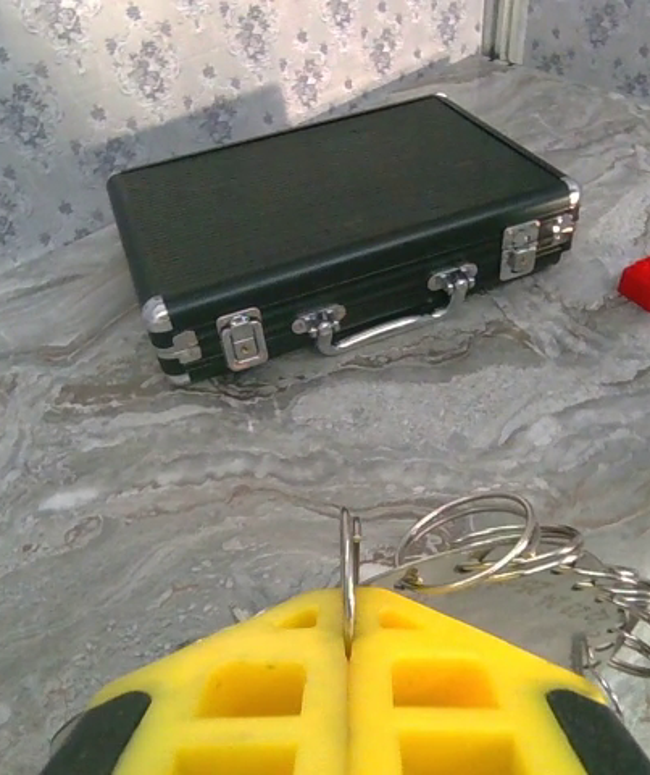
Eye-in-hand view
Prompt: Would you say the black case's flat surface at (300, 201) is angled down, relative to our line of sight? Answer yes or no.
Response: no

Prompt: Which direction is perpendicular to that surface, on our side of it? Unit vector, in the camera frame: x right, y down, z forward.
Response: [-0.09, -0.70, -0.71]

